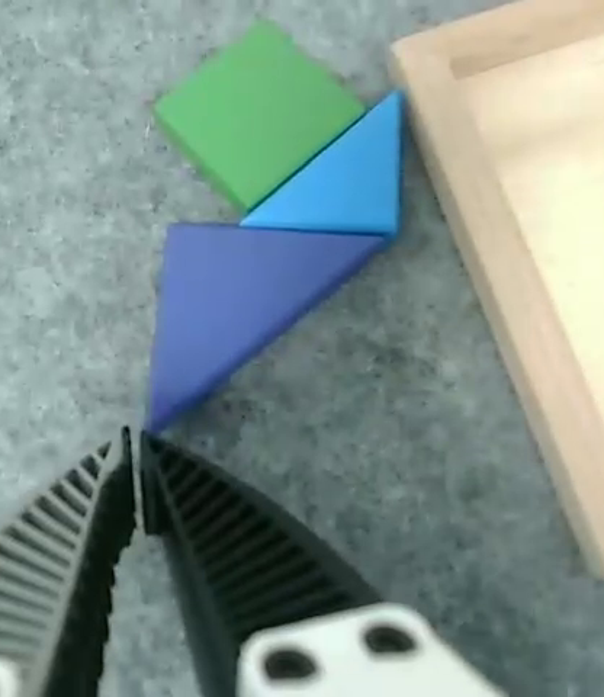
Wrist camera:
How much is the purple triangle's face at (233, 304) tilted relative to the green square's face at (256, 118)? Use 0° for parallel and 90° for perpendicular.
3 deg

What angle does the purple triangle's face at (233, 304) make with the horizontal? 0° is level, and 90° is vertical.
4 deg

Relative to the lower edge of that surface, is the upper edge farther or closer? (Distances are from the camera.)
farther

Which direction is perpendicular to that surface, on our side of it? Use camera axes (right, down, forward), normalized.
(0.06, -0.18, -0.98)

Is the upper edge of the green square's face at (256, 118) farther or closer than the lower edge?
farther

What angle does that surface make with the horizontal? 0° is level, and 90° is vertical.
1 deg

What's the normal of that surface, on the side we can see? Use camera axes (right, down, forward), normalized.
(0.03, -0.22, -0.98)

